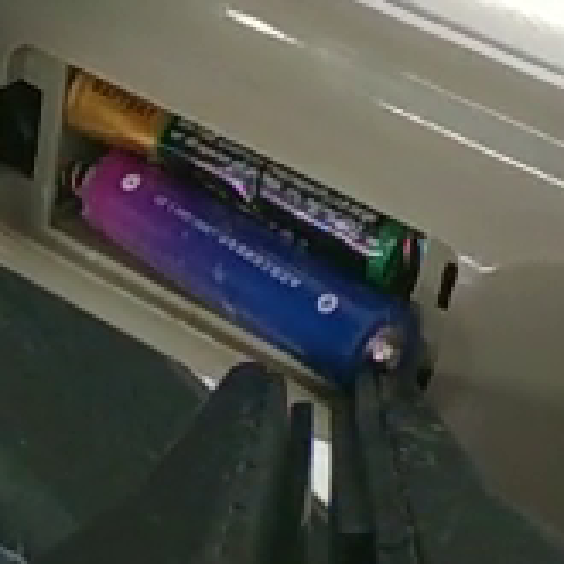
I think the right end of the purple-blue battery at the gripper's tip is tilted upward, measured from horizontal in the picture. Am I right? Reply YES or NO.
NO
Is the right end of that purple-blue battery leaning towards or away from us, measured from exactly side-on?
Towards us.
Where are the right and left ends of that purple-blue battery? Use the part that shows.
[402, 361] and [79, 172]
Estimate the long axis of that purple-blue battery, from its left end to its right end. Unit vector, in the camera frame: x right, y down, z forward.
(0.77, 0.45, -0.46)
